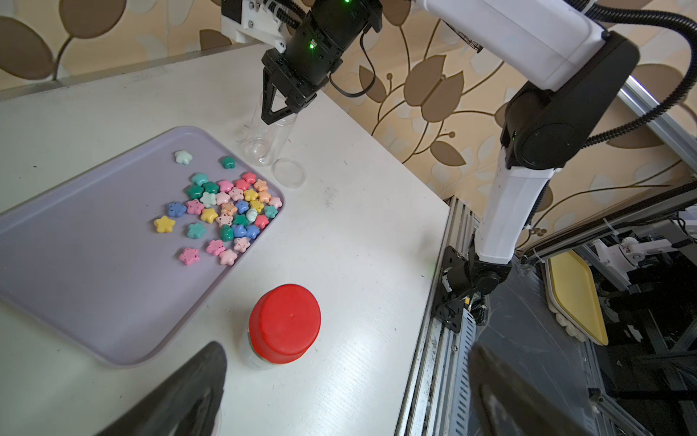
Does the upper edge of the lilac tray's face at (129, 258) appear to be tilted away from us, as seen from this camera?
yes

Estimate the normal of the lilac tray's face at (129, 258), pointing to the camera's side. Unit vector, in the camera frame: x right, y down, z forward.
x=0.46, y=-0.50, z=-0.73

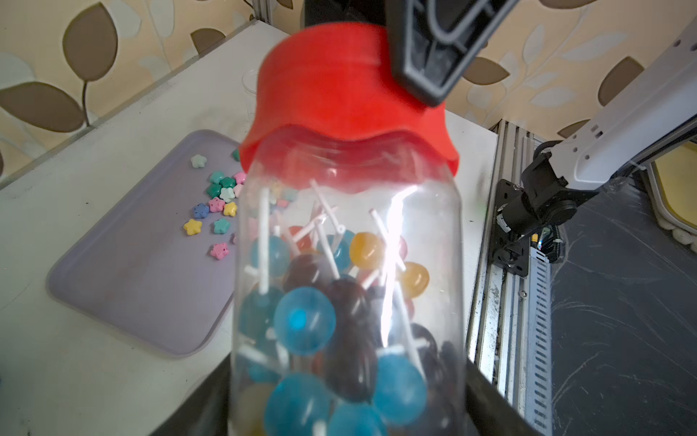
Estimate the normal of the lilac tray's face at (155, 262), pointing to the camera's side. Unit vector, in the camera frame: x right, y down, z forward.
x=0.17, y=-0.48, z=-0.86

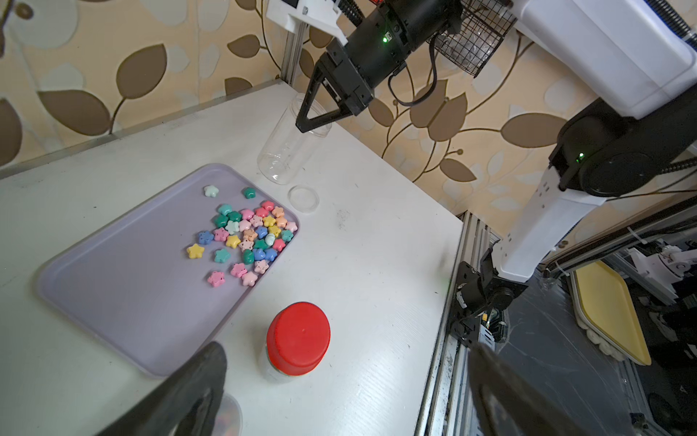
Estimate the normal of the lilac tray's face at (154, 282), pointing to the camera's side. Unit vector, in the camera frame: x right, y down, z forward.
x=0.38, y=-0.56, z=-0.73

